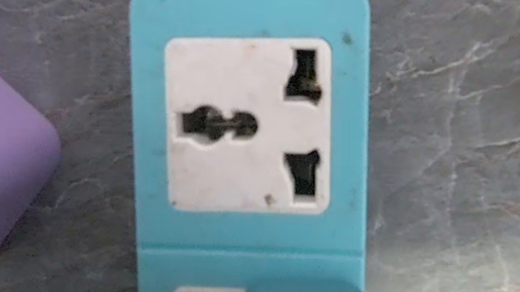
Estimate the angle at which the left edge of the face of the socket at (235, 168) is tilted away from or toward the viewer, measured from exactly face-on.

10 deg away.

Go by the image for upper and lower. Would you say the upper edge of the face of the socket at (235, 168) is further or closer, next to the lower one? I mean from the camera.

Closer.

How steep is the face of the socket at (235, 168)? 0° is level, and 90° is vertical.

1 deg.

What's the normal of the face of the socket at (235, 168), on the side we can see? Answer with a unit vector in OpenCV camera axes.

x=-0.13, y=0.20, z=-0.97

